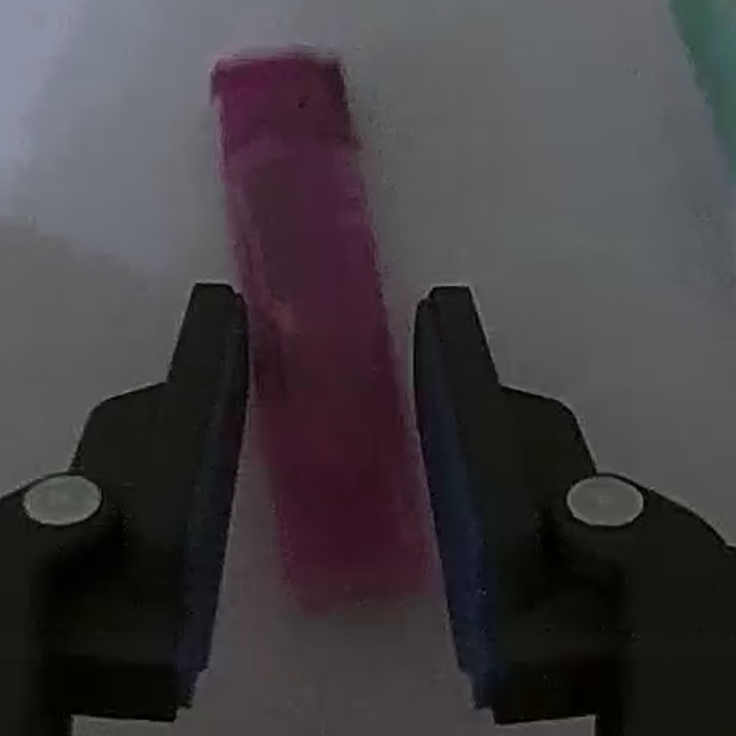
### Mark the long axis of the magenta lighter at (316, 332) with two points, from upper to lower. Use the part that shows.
(265, 52) and (369, 609)

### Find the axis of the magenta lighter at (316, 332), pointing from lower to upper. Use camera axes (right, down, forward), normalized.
(-0.19, -0.97, 0.12)

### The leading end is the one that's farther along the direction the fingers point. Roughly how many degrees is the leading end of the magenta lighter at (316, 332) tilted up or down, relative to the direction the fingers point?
up by 50°

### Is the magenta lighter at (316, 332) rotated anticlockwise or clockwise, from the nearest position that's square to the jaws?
anticlockwise

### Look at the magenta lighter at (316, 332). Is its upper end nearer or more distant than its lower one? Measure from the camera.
more distant

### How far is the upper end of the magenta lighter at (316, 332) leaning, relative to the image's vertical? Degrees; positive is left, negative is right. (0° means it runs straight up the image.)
10

